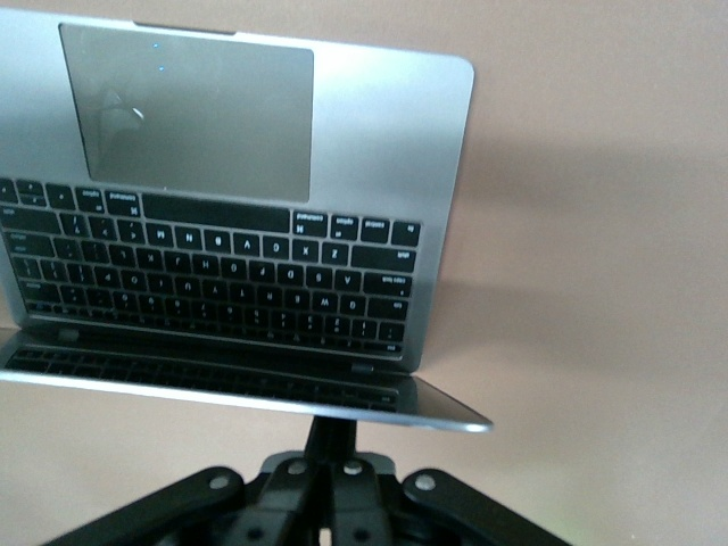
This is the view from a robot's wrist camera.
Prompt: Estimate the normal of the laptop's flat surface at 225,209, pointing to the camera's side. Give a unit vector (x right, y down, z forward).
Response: x=-0.07, y=0.45, z=-0.89

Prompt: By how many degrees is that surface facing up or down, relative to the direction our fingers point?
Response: 21° down

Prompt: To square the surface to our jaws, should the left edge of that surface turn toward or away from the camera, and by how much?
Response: turn it 4° toward the camera

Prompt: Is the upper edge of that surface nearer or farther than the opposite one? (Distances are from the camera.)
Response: nearer

